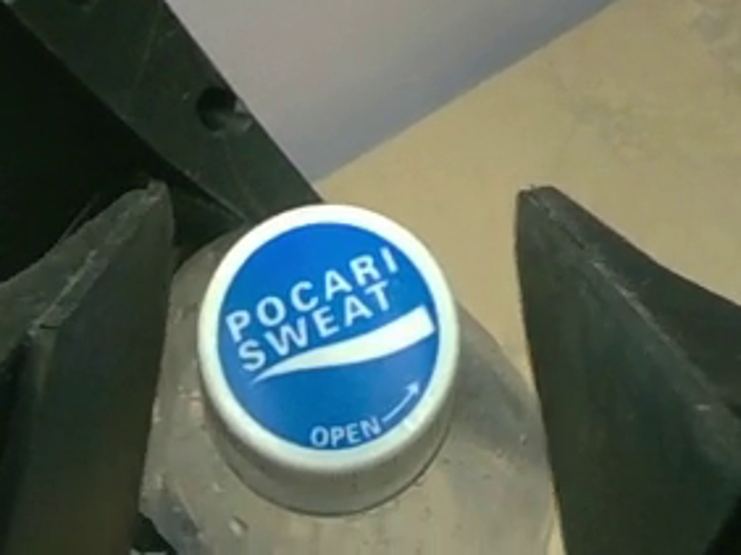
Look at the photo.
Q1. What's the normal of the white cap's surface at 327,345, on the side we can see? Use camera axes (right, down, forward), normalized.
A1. [-0.04, -0.32, -0.95]

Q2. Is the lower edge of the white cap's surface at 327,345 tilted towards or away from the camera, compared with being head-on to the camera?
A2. Towards.

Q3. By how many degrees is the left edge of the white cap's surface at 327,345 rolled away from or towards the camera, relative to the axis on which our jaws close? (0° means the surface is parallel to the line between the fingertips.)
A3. 3 degrees away.

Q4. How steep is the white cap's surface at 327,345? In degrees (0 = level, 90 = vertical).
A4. 23 degrees.

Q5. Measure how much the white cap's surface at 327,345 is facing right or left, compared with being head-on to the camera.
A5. 4 degrees left.

